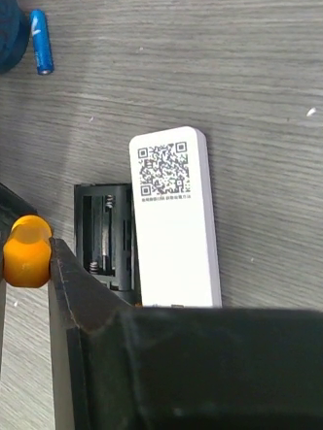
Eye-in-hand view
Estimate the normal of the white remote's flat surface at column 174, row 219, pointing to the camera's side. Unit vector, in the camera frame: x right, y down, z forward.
x=-0.34, y=0.05, z=-0.94

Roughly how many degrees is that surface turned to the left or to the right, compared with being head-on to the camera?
Left by 18°.

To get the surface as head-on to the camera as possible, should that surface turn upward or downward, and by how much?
Turn it up by 4°.

